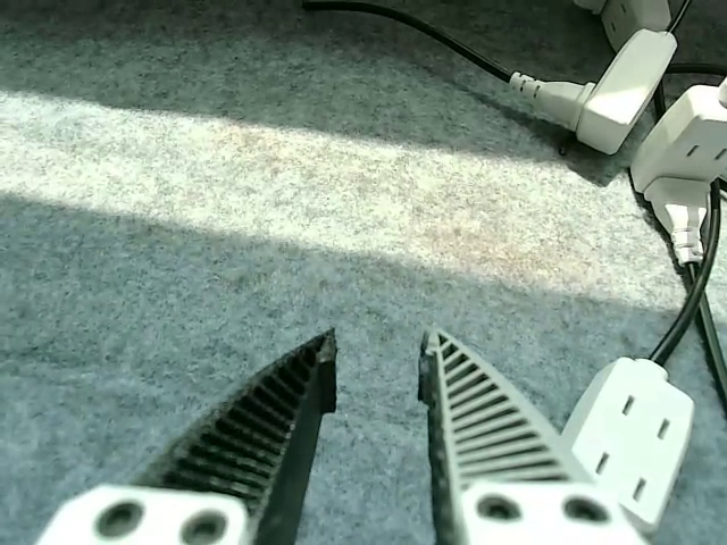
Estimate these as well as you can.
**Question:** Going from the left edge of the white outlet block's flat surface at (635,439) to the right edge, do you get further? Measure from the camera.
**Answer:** Yep.

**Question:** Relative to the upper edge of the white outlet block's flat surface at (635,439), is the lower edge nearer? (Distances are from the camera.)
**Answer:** Yep.

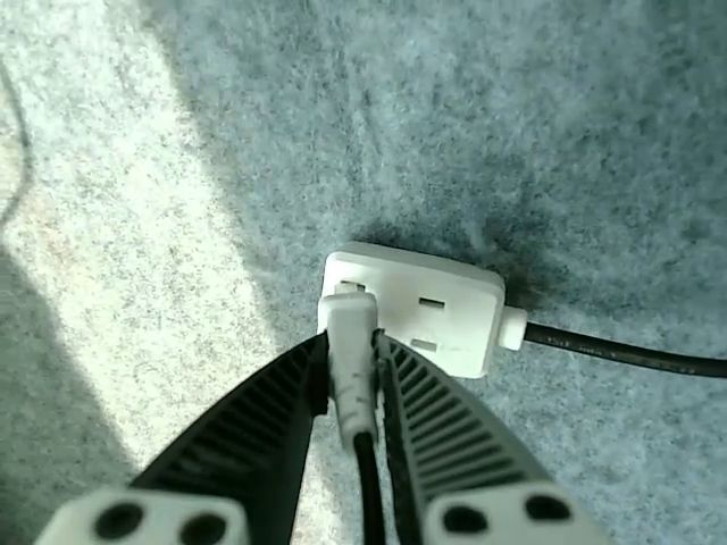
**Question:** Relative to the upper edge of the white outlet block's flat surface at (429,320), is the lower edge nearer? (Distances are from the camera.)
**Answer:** Nope.

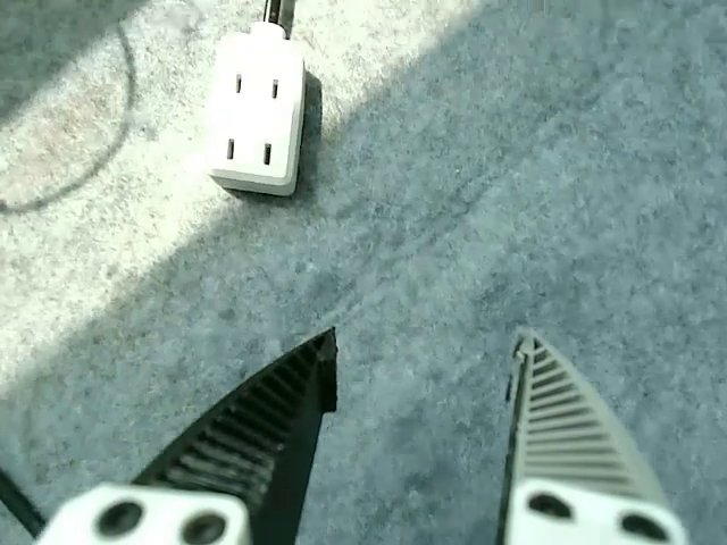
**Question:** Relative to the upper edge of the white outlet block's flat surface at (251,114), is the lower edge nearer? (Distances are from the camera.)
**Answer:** Yep.

